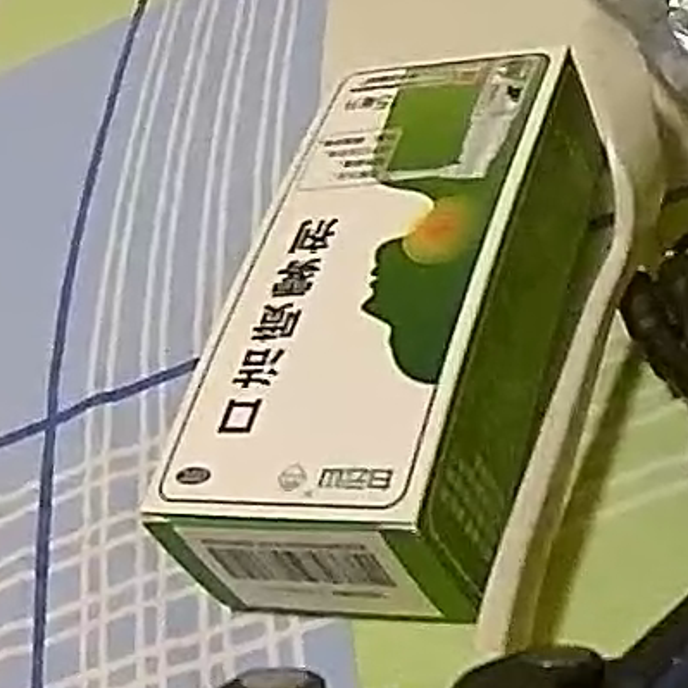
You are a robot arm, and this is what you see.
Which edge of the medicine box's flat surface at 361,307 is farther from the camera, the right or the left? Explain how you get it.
Normal (right, down, forward): (-0.40, -0.64, -0.66)
Result: left

